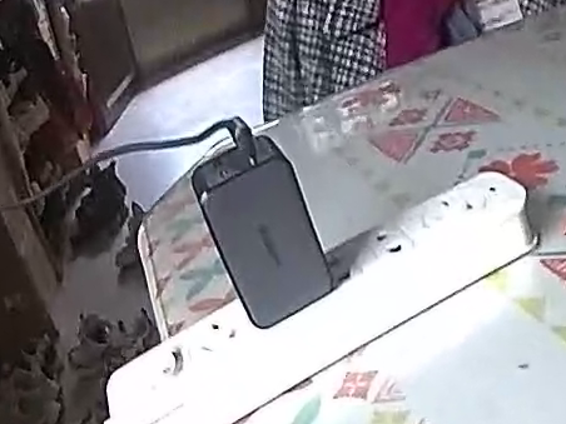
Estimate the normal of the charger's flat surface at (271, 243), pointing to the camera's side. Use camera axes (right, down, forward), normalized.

(0.19, 0.33, -0.93)

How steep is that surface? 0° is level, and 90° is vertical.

90 deg

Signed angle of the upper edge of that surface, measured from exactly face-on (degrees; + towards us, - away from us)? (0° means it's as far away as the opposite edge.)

22

